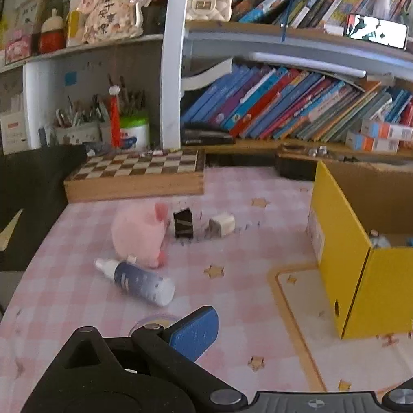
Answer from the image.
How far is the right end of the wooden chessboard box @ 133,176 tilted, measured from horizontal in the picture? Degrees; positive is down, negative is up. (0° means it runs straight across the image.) -4
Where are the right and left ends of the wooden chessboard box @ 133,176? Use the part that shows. 205,172 and 63,183
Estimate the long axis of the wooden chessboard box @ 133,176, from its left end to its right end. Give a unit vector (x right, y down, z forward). [1.00, -0.04, -0.02]
